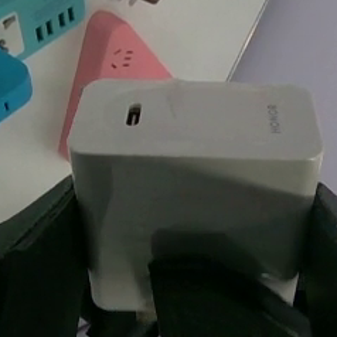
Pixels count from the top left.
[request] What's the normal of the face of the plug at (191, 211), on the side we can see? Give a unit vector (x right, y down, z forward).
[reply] [-0.07, 0.65, -0.76]
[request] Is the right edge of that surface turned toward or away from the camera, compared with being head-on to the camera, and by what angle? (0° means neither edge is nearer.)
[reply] Toward by 3°.
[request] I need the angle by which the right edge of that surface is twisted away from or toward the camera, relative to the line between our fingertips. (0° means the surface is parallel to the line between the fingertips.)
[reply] Away by 1°.
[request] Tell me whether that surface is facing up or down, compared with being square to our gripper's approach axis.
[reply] Up.
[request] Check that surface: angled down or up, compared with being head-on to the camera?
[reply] Down.
